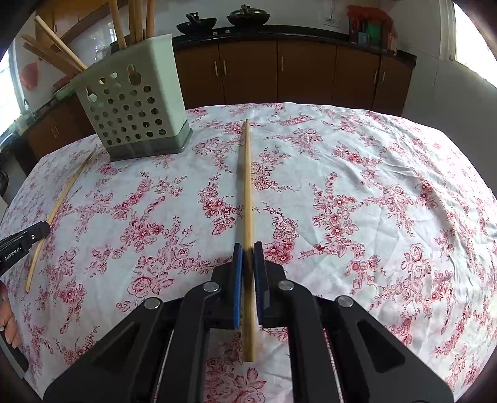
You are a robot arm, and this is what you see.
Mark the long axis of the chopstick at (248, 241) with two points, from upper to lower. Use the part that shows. (247, 119) and (250, 361)
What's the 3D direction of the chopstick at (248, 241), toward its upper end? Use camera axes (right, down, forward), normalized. (-0.01, -0.77, 0.64)
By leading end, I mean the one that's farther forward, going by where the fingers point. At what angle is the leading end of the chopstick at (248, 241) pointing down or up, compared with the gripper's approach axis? 35° up
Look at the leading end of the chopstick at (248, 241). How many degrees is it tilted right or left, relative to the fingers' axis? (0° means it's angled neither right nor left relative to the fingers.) 1° left
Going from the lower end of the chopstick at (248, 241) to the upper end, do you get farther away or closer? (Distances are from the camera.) farther away
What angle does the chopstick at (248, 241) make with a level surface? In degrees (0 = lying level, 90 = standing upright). 1°
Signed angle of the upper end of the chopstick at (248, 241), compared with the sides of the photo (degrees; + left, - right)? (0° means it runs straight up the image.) 1
